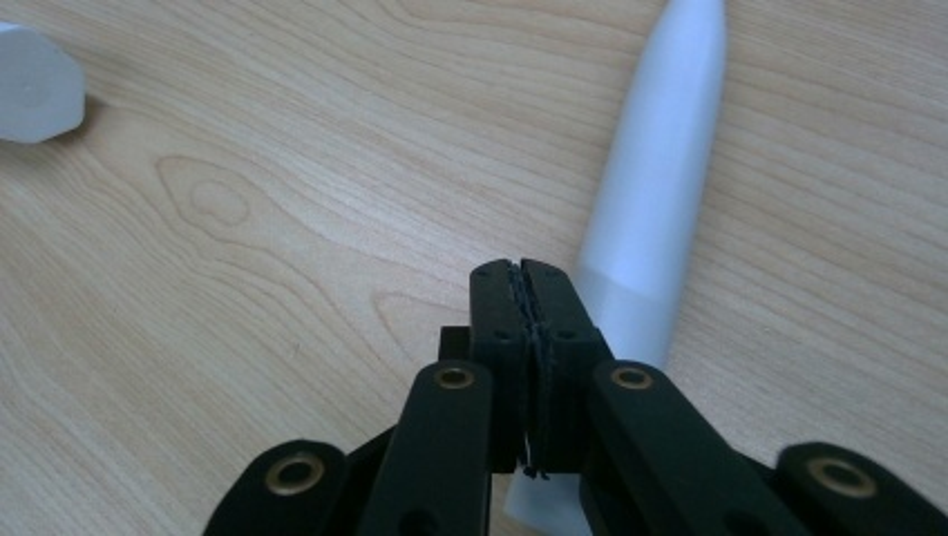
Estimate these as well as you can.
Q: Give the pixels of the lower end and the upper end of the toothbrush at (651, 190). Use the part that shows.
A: (610, 354) and (699, 0)
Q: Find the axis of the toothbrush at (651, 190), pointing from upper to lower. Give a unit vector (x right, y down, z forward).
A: x=-0.31, y=0.92, z=-0.23
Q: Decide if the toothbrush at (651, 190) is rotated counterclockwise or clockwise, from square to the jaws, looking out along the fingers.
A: CW
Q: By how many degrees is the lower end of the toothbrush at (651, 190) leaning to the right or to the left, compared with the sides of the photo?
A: Left by 14 degrees
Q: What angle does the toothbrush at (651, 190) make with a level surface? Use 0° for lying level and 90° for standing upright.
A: 4 degrees
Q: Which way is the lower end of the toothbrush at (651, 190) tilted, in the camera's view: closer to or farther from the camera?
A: Closer
